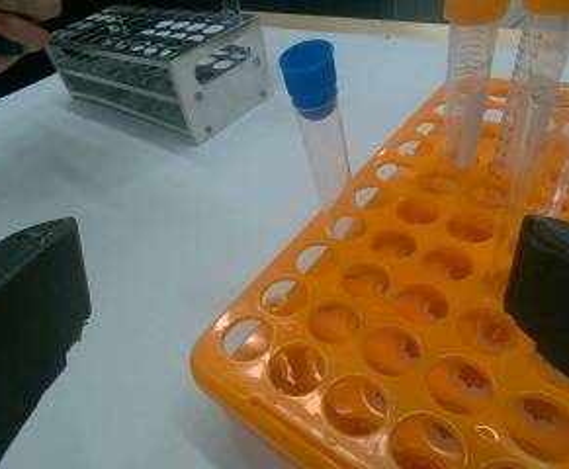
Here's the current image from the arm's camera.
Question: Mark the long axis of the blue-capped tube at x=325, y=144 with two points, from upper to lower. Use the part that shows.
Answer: x=301, y=43 and x=347, y=238

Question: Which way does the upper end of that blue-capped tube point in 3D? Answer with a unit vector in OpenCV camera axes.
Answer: [-0.25, -0.55, -0.80]

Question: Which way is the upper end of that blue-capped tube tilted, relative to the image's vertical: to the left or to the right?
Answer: To the left

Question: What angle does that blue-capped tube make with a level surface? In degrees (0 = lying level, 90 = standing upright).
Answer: 77 degrees

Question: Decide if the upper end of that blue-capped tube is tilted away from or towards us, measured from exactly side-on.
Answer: Towards us

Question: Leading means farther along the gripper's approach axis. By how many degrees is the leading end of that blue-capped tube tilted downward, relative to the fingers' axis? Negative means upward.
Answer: 53

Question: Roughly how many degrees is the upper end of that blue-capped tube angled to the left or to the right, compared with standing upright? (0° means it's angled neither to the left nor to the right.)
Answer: 5 degrees to the left

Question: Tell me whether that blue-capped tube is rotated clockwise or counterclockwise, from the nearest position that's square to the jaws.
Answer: Counterclockwise

